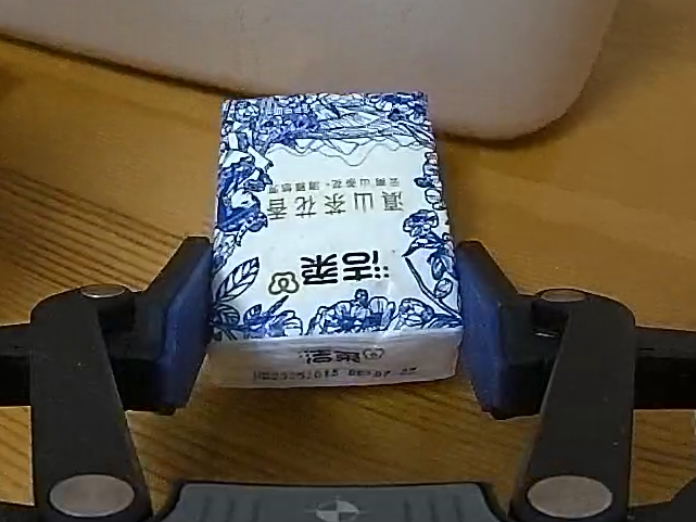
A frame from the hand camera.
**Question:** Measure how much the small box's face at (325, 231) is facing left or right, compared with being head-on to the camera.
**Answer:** Left by 5 deg.

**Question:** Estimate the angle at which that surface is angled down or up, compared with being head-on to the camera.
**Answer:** Up by 35 deg.

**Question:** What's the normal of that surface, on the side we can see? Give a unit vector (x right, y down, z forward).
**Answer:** x=-0.04, y=-0.55, z=-0.84

